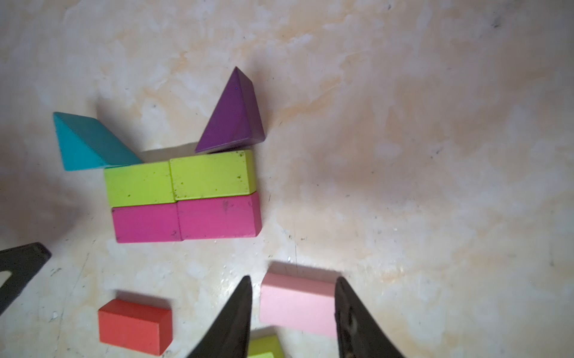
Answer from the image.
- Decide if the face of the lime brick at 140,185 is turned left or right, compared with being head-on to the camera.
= Left.
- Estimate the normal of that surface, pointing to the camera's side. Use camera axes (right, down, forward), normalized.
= x=-0.17, y=0.11, z=-0.98
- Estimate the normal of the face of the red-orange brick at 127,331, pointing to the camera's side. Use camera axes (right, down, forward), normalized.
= x=-0.18, y=0.12, z=-0.98
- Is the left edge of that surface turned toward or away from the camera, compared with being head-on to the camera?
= Away.
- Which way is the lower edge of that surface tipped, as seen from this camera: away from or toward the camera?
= Away.
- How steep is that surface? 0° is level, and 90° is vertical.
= 1°.
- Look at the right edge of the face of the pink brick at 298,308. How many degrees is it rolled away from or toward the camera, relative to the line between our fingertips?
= 9° toward.
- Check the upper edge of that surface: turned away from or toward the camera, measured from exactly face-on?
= Toward.
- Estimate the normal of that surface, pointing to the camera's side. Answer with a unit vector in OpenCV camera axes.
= x=-0.18, y=0.13, z=-0.98
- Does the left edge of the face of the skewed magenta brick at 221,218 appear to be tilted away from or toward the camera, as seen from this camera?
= Away.
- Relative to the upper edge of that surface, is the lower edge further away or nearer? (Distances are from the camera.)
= Further away.
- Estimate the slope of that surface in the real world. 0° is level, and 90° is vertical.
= 1°.
